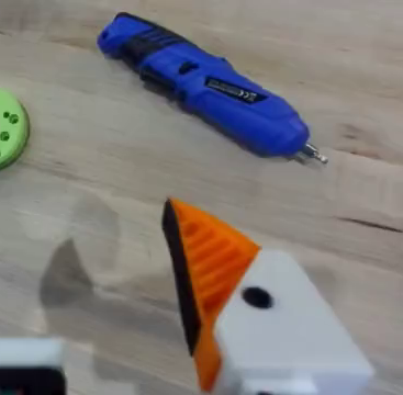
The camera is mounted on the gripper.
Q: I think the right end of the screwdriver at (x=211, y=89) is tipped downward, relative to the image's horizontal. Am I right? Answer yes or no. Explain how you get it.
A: Ends: right (x=326, y=163); left (x=107, y=22)
Result: yes
